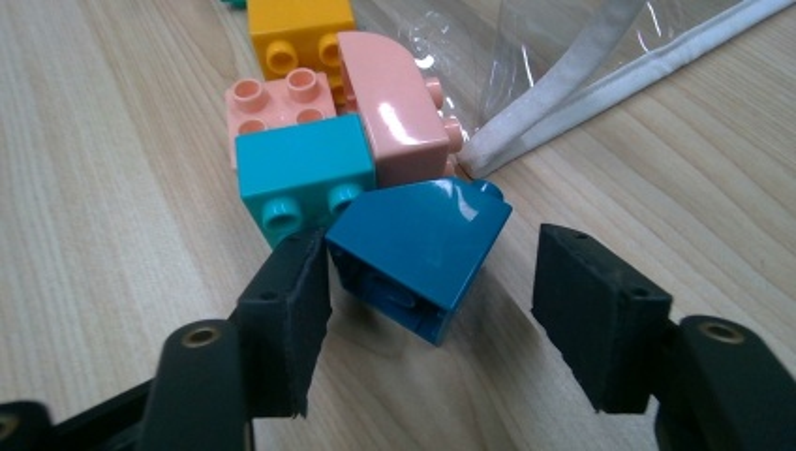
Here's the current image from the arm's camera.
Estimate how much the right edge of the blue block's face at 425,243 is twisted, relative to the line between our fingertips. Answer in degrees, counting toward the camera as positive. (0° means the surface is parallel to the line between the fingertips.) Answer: 3
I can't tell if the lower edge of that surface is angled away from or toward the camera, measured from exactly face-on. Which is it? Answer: toward
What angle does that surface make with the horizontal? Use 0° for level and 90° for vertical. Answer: 2°
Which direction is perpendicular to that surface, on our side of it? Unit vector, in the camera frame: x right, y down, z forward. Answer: (-0.03, -0.48, -0.87)
